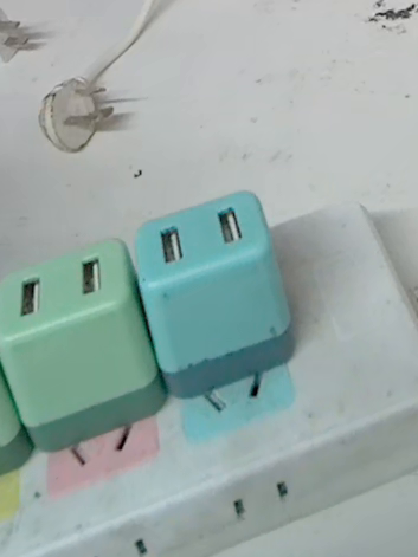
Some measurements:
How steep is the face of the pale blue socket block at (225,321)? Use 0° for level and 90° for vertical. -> 88 deg
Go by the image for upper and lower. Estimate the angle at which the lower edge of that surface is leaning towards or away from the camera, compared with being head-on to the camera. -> 46 deg away from the camera
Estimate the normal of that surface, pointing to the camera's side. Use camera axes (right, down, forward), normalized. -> x=0.18, y=0.68, z=-0.71
